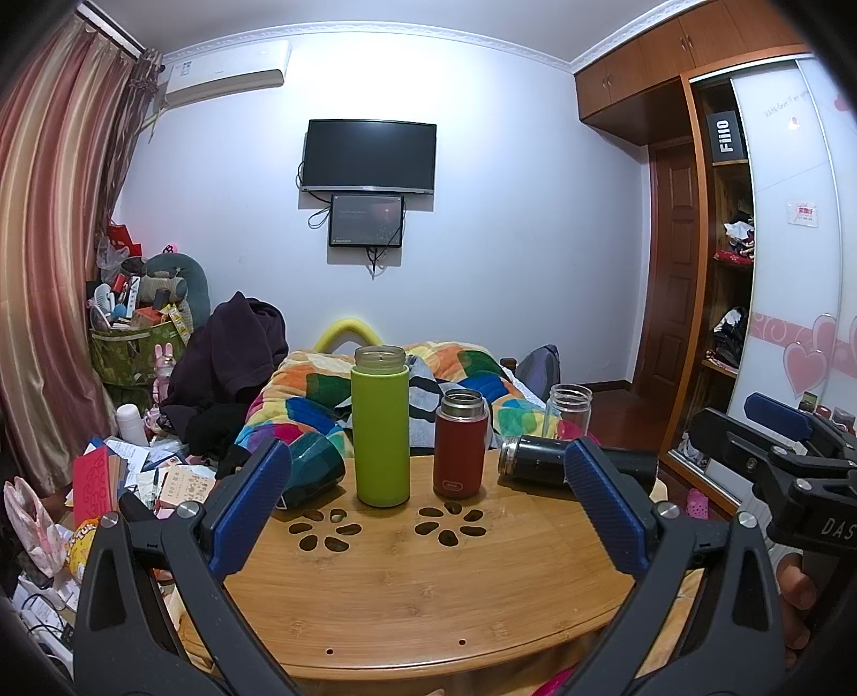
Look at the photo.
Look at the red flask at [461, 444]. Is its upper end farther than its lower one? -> No.
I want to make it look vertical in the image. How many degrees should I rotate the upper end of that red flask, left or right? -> Turn it 4° left.
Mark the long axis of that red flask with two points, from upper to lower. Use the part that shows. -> [464, 387] and [456, 500]
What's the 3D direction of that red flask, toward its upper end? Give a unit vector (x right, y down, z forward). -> x=0.04, y=-0.99, z=-0.09
